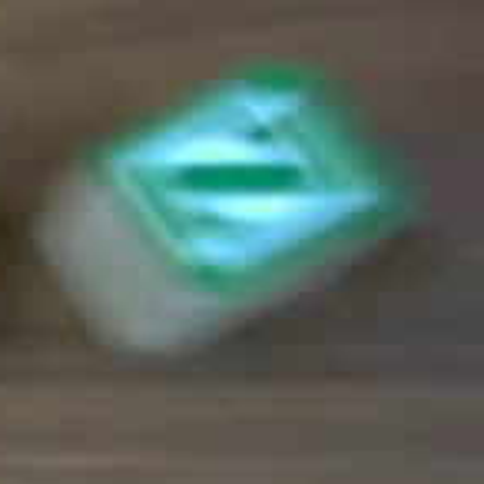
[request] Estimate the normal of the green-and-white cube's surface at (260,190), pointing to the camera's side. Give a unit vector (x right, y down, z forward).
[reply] x=0.27, y=-0.33, z=-0.91
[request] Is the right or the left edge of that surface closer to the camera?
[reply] the left edge
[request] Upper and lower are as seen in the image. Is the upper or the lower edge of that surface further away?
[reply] the upper edge
